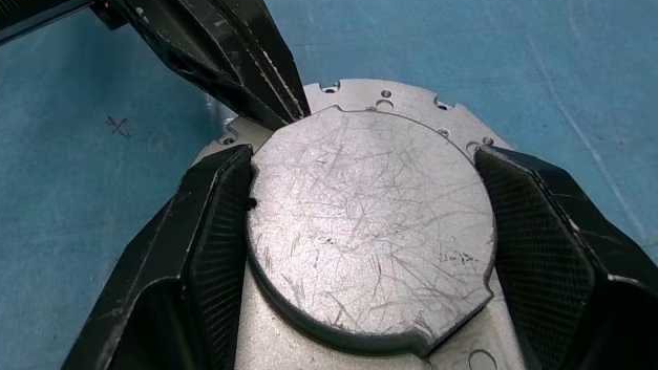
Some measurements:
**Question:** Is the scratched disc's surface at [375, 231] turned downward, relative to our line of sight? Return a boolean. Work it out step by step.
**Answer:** Normal (right, down, forward): (0.00, -0.55, -0.83)
Result: False

